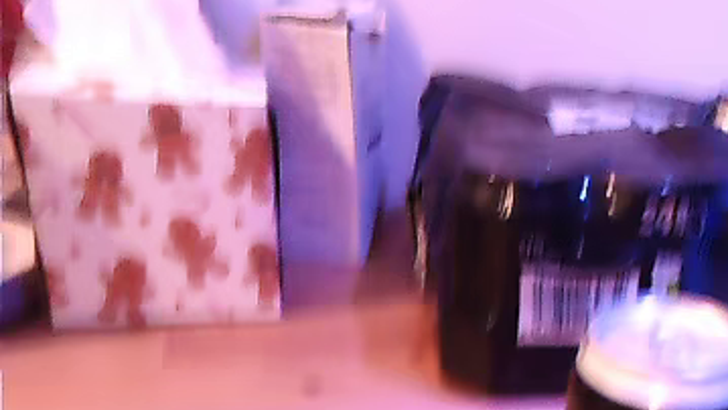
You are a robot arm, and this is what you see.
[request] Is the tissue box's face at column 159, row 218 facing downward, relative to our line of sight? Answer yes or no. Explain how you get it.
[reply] Normal (right, down, forward): x=0.10, y=0.29, z=-0.95
Result: Yes.
